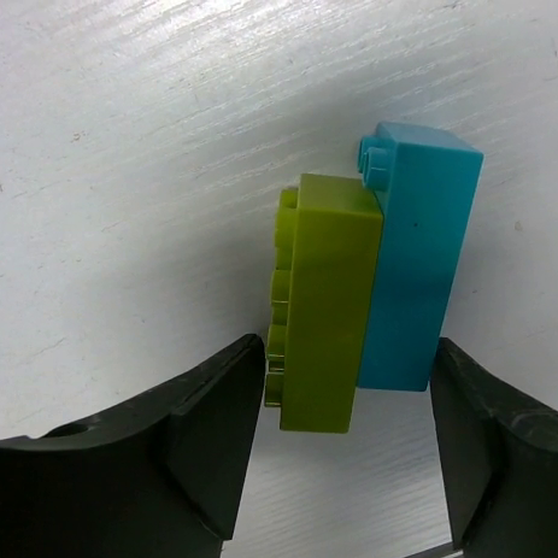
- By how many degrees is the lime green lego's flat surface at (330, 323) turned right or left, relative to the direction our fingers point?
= 5° right.
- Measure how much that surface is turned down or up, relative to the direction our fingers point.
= 22° up.
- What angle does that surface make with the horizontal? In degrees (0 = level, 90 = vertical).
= 2°.
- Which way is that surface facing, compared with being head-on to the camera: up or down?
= Down.
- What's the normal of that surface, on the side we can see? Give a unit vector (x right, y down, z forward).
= (-0.08, 0.45, -0.89)
